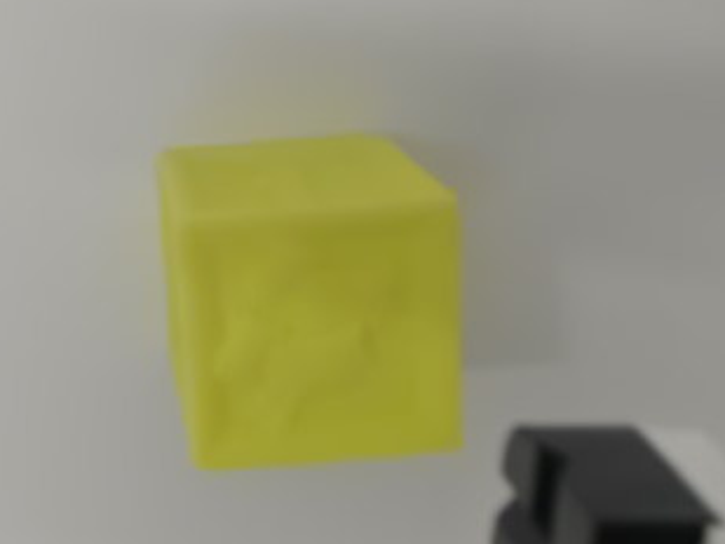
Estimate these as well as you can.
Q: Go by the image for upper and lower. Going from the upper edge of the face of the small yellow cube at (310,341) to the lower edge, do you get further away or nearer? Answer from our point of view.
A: further away
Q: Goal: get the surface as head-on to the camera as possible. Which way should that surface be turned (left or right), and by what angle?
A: turn it left by 16°
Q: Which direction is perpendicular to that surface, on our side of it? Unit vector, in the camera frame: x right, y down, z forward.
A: (0.29, 0.40, -0.87)
